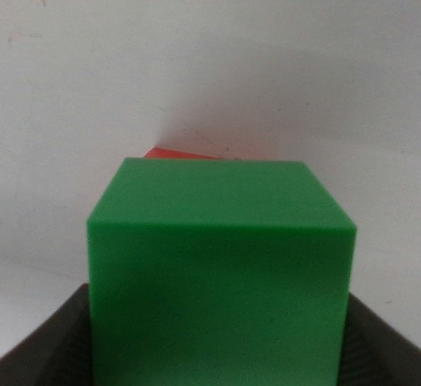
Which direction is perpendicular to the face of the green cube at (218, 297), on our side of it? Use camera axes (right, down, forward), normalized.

x=0.01, y=0.21, z=-0.98

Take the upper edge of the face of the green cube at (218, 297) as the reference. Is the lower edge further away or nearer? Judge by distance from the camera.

Further away

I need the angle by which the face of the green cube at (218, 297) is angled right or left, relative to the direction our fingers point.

Left by 2 deg

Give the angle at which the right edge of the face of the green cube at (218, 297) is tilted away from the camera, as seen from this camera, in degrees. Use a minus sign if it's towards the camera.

1

